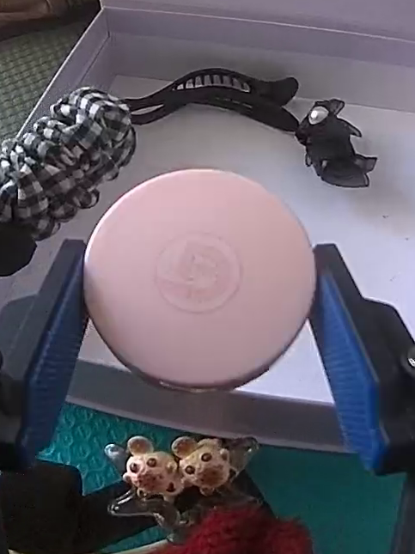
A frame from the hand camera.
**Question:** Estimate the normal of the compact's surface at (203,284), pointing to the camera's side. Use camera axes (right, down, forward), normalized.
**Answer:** [-0.04, -0.29, -0.96]

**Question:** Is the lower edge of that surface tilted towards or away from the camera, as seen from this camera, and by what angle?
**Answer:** 16° towards

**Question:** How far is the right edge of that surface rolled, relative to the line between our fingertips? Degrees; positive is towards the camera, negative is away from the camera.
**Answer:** 4

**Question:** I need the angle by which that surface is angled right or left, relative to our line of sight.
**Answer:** 3° left

